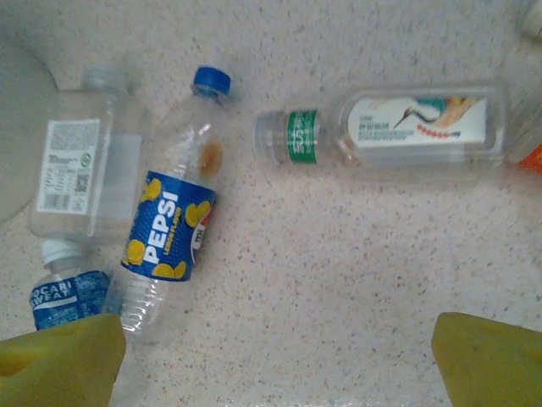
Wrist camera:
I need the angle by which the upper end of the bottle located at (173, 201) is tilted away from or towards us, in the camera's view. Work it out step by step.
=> Ends: upper (215, 69); lower (130, 341)
Axis, lower to upper (right, down, forward): x=0.27, y=-0.96, z=0.12
Result: away by 3°
